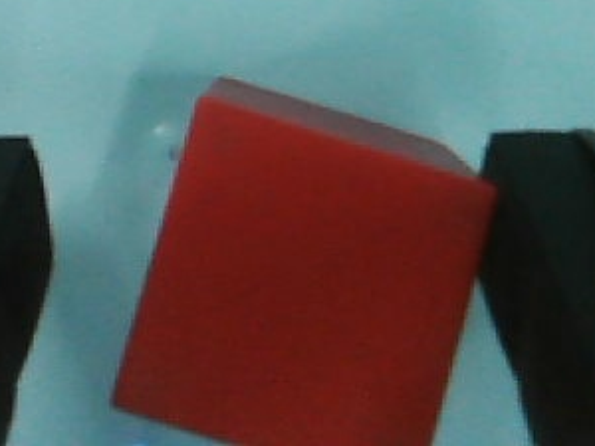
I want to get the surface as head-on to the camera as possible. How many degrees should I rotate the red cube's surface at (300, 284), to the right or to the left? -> turn it to the left by 2°
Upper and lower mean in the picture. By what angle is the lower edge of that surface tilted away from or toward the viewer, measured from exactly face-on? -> away from the viewer by 14°
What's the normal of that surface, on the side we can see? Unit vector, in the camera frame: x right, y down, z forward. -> [0.03, 0.19, -0.98]
